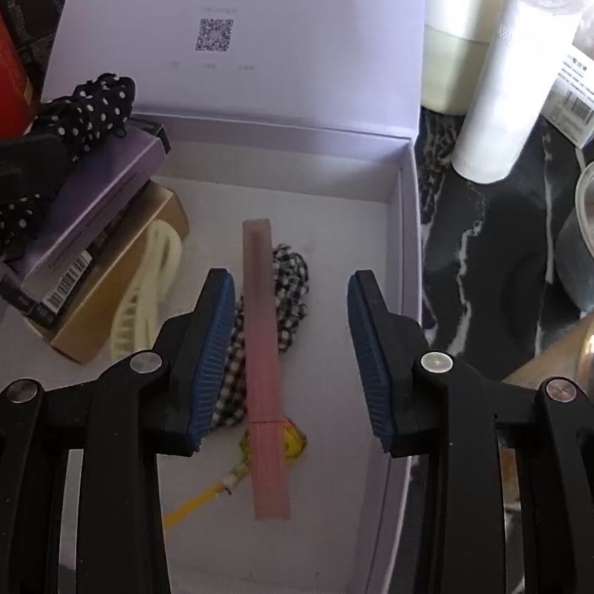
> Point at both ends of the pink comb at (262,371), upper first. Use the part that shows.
(255,220) and (272,519)
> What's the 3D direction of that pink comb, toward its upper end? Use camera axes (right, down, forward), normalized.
x=-0.08, y=-0.93, z=0.36
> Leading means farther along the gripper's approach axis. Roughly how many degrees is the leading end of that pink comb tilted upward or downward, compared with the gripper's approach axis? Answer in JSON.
{"direction": "up", "degrees": 37}
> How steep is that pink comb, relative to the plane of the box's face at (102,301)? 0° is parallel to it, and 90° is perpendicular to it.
34°
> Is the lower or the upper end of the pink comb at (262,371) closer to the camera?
the lower end
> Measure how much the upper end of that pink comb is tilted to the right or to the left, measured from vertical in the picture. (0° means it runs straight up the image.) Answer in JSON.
{"direction": "left", "degrees": 3}
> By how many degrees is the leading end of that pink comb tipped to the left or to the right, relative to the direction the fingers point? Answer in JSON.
{"direction": "left", "degrees": 5}
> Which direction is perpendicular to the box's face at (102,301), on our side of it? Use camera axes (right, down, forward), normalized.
x=0.87, y=0.44, z=-0.22
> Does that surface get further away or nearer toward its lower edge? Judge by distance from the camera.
further away
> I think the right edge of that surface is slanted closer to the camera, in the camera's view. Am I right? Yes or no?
no
